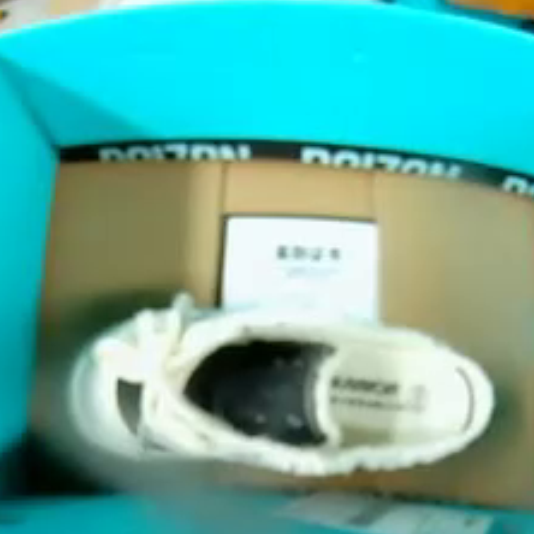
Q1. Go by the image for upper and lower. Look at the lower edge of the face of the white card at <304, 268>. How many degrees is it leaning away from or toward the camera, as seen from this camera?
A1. 17 degrees toward the camera

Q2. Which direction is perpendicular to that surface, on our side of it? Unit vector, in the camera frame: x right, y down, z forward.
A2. (-0.05, -0.30, -0.95)

